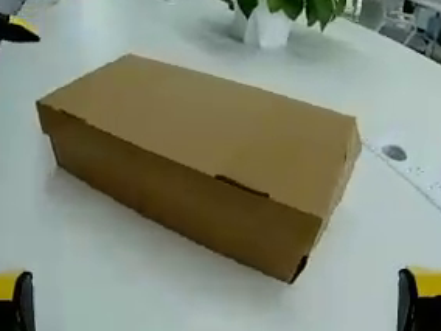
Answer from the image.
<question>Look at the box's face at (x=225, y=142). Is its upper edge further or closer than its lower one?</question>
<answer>further</answer>
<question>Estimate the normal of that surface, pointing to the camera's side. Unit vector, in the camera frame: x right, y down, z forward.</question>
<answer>x=0.06, y=-0.77, z=-0.63</answer>
